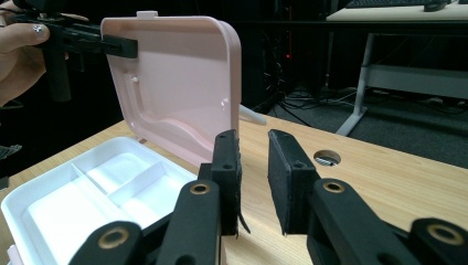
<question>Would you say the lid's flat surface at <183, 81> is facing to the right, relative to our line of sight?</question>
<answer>Nope.</answer>
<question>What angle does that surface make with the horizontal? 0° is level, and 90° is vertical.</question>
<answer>84°.</answer>
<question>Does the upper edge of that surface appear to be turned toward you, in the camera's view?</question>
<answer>Yep.</answer>
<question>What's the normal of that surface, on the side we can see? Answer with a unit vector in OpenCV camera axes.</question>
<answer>x=-0.64, y=0.40, z=-0.66</answer>
